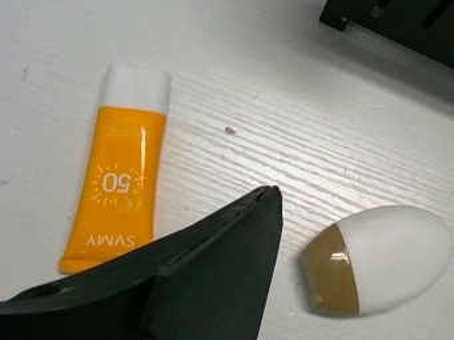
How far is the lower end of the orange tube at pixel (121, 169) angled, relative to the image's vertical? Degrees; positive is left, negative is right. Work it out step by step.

Ends: lower (105, 275); upper (136, 67)
Result: 9

